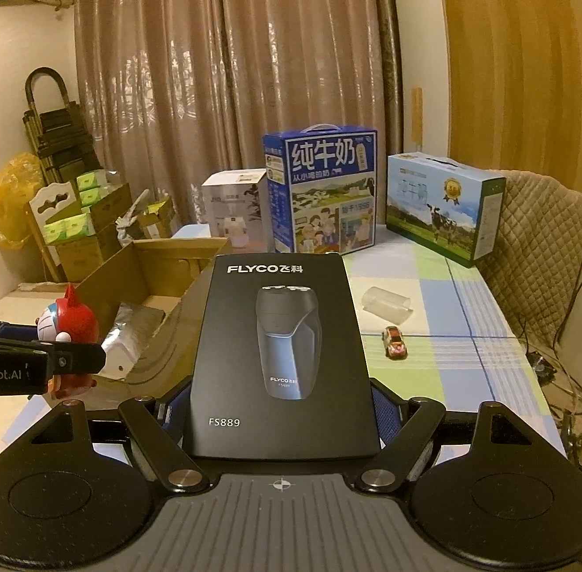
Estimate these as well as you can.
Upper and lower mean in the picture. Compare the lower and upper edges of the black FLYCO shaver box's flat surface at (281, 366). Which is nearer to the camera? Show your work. Normal (right, down, forward): x=0.03, y=-0.74, z=-0.68
Result: Lower
